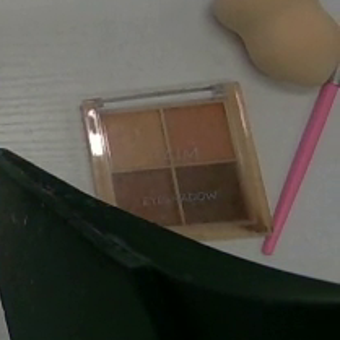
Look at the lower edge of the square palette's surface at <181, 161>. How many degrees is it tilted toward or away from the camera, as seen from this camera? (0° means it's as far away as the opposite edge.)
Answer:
toward by 6 degrees
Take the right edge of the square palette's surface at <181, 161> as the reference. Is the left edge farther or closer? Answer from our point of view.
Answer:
closer
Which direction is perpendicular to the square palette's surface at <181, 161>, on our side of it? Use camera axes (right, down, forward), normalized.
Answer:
x=0.26, y=-0.08, z=-0.96
